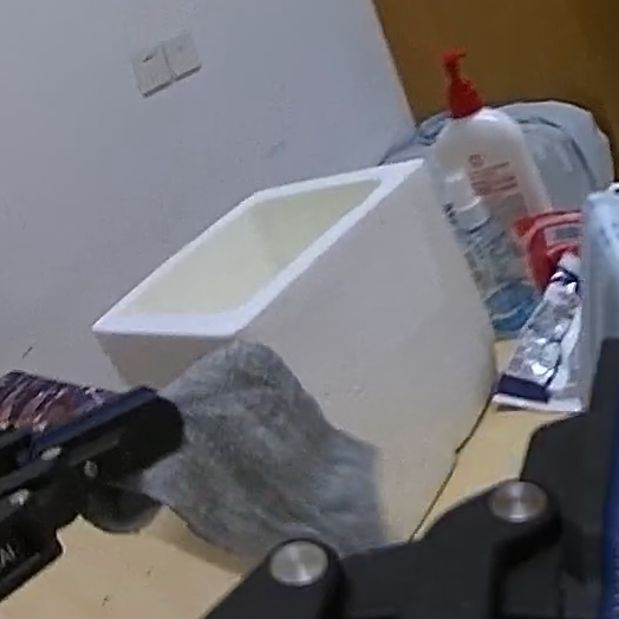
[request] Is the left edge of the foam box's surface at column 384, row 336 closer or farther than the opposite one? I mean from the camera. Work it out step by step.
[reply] Normal (right, down, forward): [0.67, -0.02, -0.74]
Result: Closer
